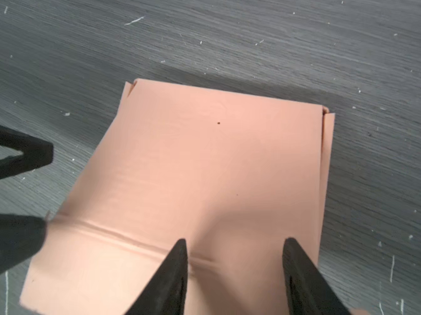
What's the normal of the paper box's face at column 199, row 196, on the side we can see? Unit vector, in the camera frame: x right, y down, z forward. [-0.18, -0.39, -0.90]
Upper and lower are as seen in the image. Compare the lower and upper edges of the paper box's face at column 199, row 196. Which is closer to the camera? lower
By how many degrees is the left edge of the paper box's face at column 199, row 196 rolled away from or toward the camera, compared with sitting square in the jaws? 5 deg away
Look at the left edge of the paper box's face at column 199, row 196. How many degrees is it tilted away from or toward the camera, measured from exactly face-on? 14 deg away
